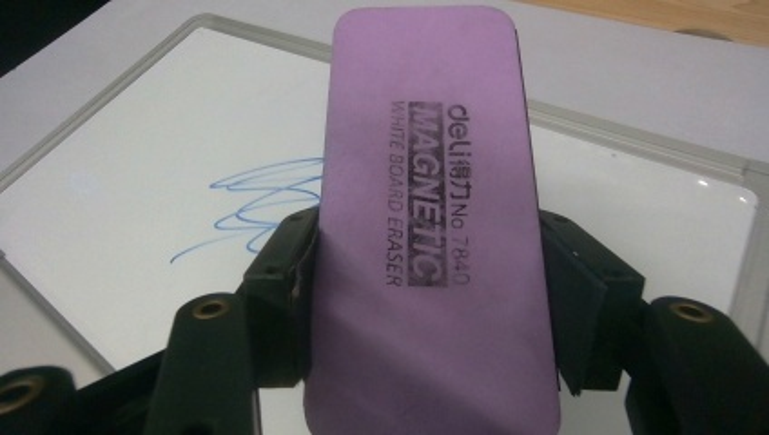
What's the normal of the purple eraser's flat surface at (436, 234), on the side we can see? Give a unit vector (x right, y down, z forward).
(-0.05, -0.28, -0.96)
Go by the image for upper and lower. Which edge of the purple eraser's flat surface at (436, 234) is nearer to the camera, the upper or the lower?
The lower edge
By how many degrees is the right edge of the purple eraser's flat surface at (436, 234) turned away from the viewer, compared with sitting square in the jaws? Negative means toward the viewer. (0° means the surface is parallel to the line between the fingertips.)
-3
